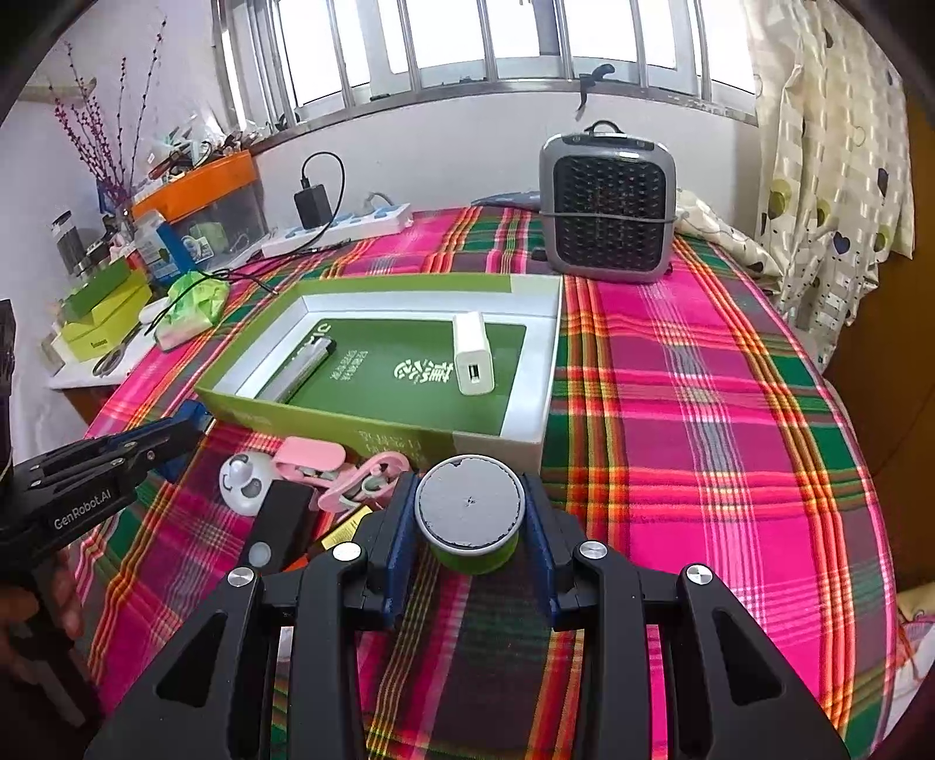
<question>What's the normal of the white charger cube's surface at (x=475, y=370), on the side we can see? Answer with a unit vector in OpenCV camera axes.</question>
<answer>[-0.06, 0.65, -0.75]</answer>
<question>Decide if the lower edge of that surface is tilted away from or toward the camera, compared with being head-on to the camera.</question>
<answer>Away</answer>
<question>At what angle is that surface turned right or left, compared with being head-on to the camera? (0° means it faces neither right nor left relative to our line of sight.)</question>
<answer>Left by 3°</answer>
